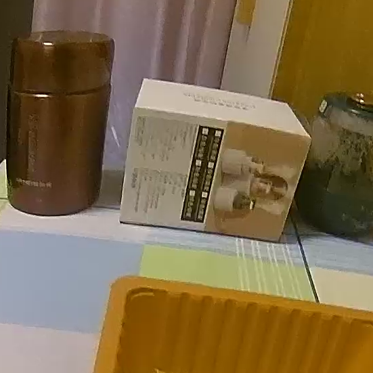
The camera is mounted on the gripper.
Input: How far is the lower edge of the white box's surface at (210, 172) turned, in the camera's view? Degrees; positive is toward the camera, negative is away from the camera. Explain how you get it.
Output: Normal (right, down, forward): (0.01, 0.37, -0.93)
Result: -20
